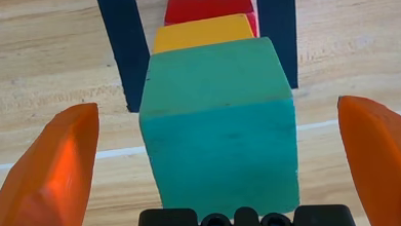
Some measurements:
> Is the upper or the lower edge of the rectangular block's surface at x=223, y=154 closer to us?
upper
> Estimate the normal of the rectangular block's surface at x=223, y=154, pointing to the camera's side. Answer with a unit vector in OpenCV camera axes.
(0.00, 0.49, -0.87)
